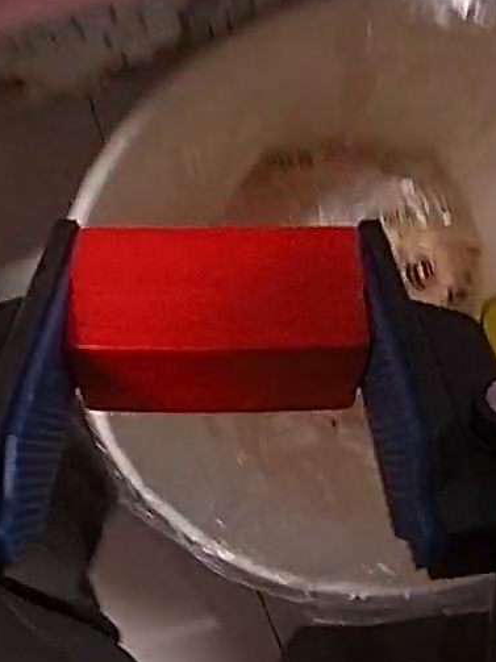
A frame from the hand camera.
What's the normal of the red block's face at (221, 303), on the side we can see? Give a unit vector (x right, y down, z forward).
x=-0.01, y=-0.39, z=-0.92
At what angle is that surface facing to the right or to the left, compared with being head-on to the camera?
Left by 2 degrees.
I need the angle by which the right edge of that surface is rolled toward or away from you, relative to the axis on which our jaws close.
Toward by 2 degrees.
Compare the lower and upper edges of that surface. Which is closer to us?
Lower.
